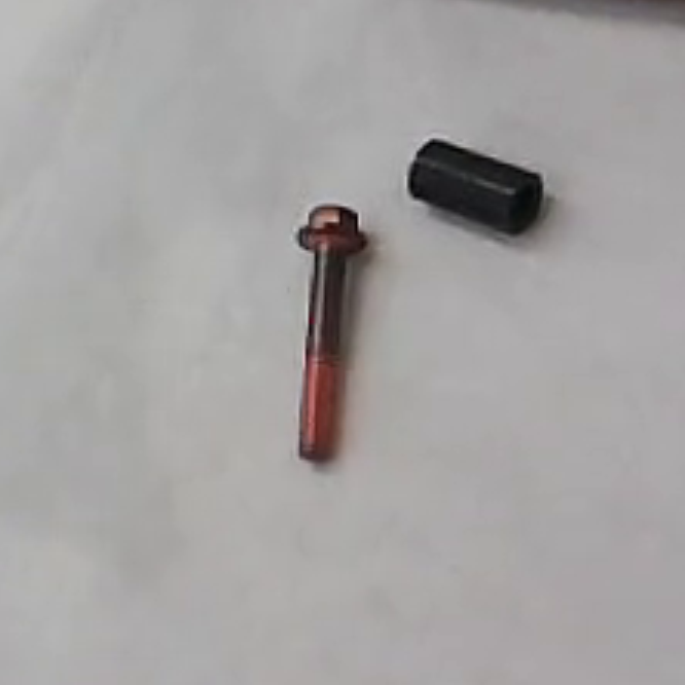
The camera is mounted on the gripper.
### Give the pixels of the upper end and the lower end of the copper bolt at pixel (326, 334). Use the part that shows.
(335, 205) and (317, 461)

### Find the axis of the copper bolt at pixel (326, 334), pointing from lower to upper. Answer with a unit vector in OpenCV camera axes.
x=0.06, y=-0.93, z=0.36

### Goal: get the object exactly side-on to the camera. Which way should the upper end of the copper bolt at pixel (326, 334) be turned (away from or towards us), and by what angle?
turn it towards us by 21 degrees

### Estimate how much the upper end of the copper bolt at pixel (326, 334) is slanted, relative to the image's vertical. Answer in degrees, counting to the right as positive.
4

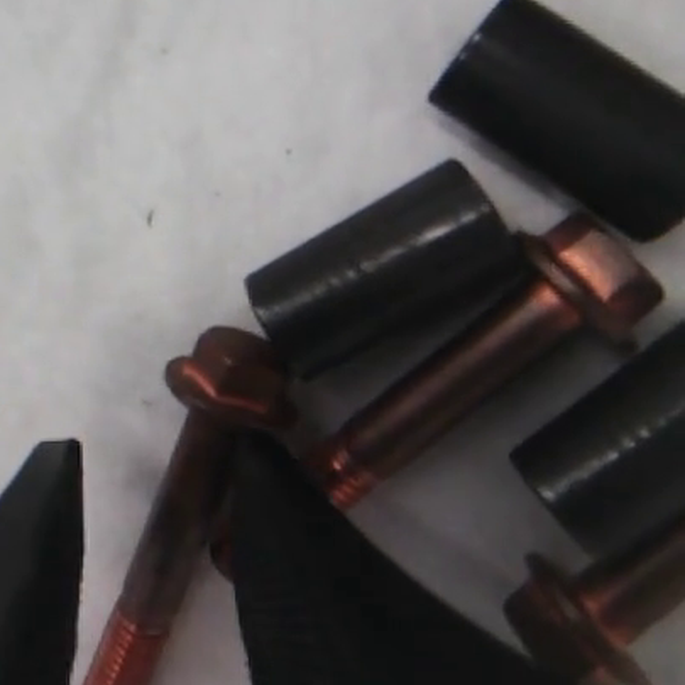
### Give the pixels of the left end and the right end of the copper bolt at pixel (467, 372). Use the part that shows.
(320, 485) and (626, 249)

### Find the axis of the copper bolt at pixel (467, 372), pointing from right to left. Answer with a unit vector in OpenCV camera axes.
x=-0.75, y=0.64, z=0.17

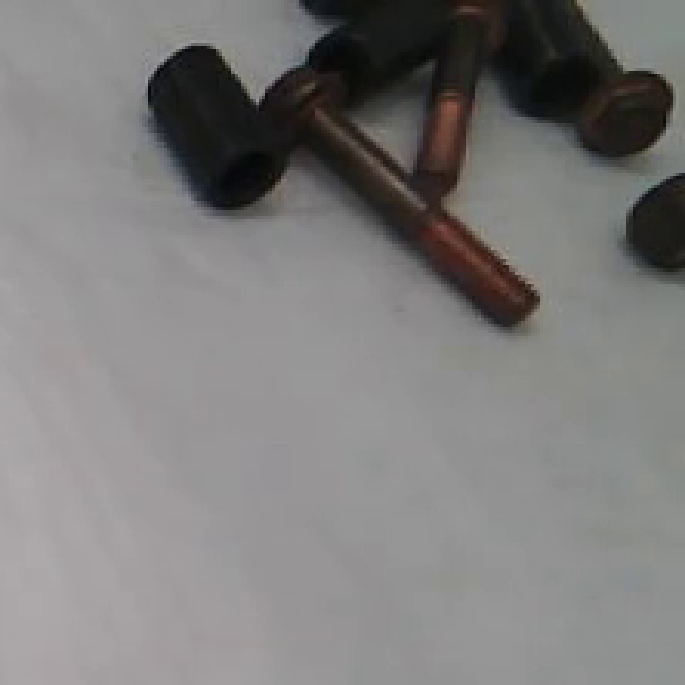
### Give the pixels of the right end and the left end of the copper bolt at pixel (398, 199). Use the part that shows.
(520, 319) and (279, 81)

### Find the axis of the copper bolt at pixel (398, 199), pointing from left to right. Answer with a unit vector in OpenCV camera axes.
x=0.66, y=0.72, z=-0.21

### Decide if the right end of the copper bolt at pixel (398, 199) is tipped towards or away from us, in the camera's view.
towards

